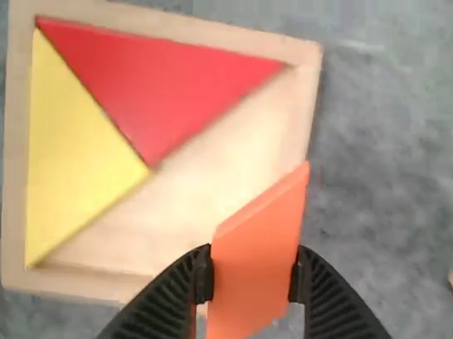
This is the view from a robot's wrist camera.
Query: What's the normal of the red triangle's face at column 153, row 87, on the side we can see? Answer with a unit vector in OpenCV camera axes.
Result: [-0.07, 0.05, -1.00]
